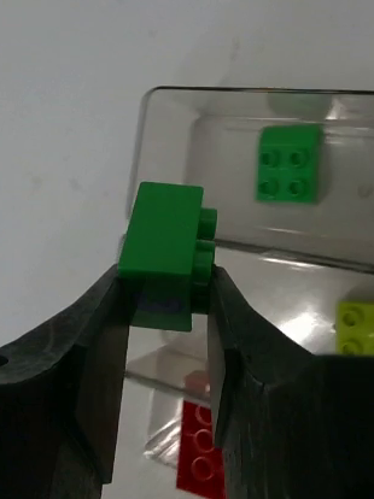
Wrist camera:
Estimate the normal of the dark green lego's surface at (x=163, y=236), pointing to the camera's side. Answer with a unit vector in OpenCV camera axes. (0.02, -0.61, -0.79)
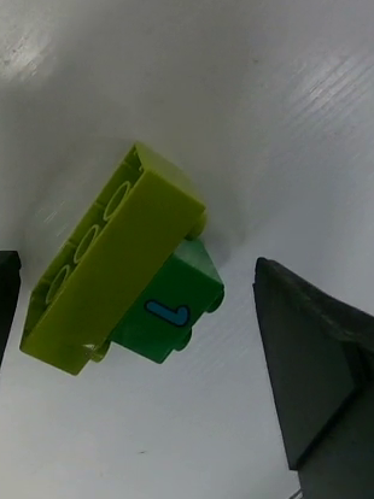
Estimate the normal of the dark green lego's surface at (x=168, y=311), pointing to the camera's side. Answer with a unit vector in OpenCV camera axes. (0.20, 0.43, -0.88)
